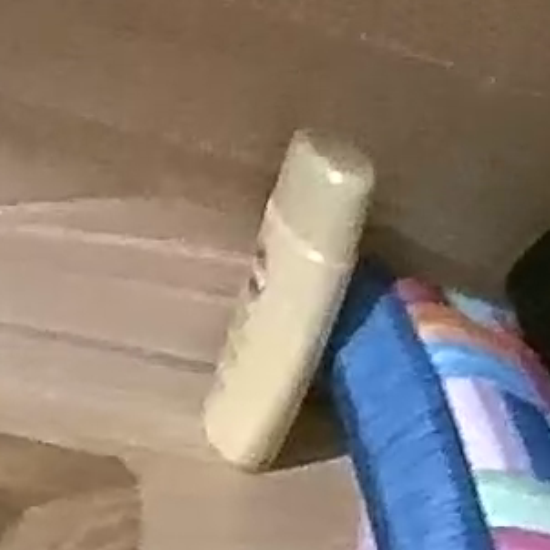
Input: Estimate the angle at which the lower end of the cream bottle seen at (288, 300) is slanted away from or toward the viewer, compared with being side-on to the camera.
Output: 26 deg away
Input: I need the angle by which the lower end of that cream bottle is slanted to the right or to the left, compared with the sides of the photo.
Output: 18 deg left
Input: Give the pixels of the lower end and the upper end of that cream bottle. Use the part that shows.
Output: (230, 461) and (336, 137)
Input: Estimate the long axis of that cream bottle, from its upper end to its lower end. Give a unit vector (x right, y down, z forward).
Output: [-0.31, 0.86, 0.42]
